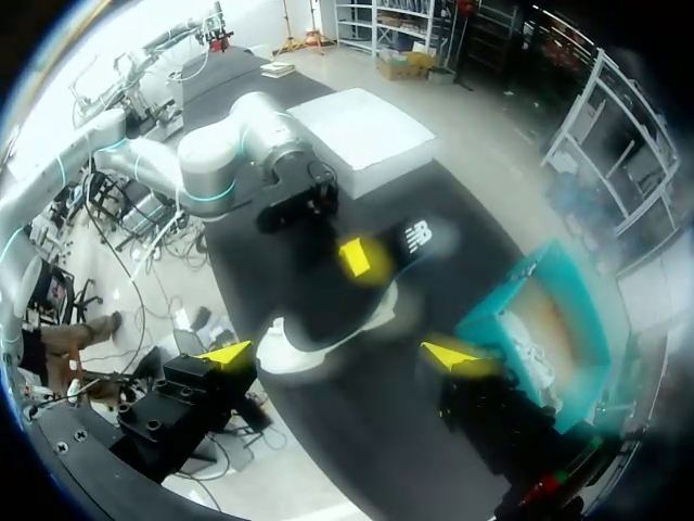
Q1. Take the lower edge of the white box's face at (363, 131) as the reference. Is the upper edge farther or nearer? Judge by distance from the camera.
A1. Farther

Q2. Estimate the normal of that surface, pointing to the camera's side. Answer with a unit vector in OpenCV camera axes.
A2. x=-0.01, y=-0.39, z=-0.92

